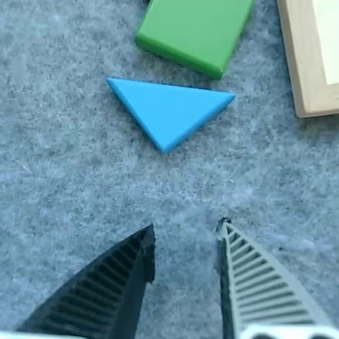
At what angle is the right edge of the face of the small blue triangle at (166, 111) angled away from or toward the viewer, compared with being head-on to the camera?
0°
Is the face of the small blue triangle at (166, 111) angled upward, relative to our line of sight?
yes
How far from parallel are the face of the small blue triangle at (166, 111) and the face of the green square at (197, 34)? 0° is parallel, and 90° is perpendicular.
2°
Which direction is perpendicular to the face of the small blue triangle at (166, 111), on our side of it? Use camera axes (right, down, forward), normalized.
[0.01, -0.11, -0.99]
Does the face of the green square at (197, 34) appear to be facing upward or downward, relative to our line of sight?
up
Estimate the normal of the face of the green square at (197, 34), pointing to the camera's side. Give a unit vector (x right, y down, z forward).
[-0.01, -0.08, -1.00]
